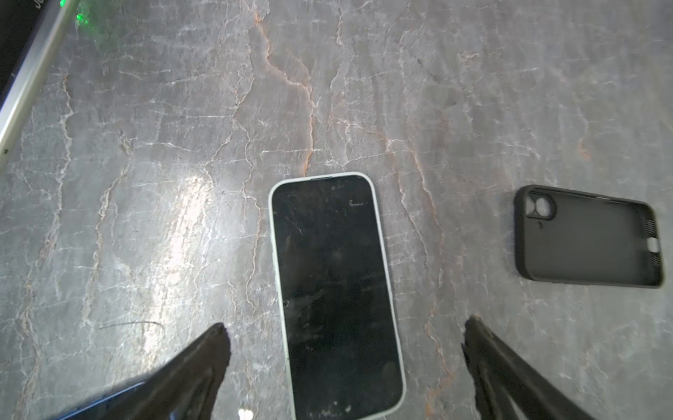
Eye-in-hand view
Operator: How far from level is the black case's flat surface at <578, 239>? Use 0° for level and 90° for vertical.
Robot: 1 degree
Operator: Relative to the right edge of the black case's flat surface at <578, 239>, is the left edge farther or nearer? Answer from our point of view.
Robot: nearer
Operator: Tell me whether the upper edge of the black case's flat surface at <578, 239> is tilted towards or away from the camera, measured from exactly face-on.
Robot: away
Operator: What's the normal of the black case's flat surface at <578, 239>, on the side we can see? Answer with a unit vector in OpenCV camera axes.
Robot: x=0.15, y=-0.16, z=-0.98
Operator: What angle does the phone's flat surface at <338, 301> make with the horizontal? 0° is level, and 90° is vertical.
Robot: 2 degrees
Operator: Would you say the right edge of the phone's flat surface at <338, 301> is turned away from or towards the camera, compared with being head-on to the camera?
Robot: away
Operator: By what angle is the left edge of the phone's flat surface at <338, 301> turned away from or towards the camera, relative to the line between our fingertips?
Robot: towards by 10 degrees
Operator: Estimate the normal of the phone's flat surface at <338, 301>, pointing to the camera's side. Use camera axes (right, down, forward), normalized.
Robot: x=0.14, y=-0.11, z=-0.98
